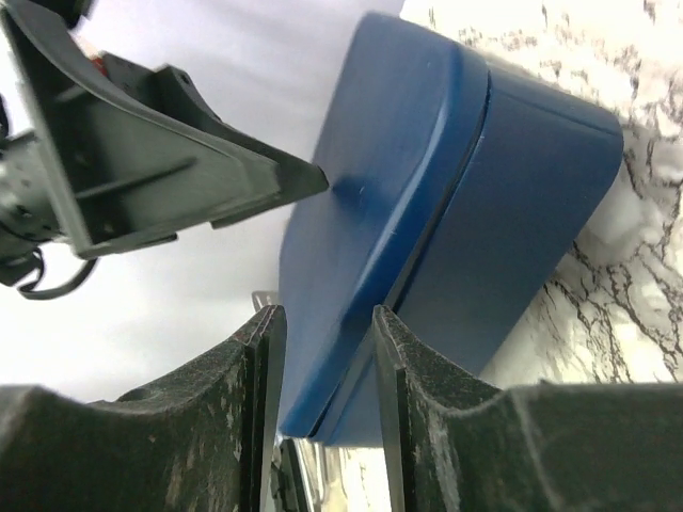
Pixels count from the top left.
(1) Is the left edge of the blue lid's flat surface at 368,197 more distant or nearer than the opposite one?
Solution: more distant
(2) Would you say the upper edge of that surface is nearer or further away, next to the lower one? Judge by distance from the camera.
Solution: further away
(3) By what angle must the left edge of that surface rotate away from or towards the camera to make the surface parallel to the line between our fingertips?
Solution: turn it 65° towards the camera
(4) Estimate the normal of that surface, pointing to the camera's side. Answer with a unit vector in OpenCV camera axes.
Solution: x=-0.92, y=-0.25, z=-0.31
